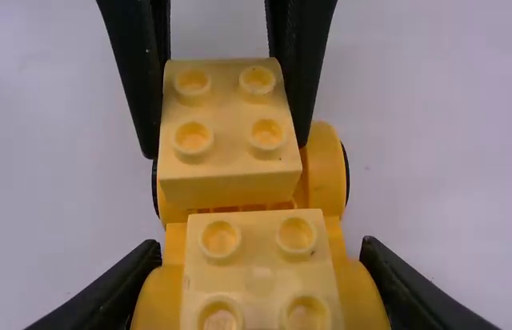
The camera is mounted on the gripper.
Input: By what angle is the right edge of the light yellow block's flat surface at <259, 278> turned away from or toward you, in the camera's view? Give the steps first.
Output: Normal (right, down, forward): (0.03, -0.51, -0.86)
Result: 2° away
